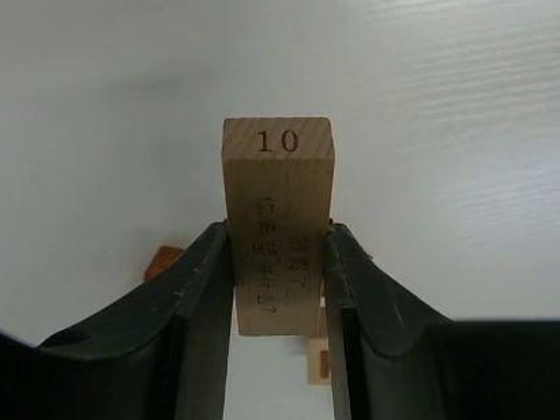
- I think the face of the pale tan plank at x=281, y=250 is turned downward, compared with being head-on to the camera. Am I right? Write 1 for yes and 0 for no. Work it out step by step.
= Normal (right, down, forward): x=0.01, y=0.74, z=-0.67
Result: 1
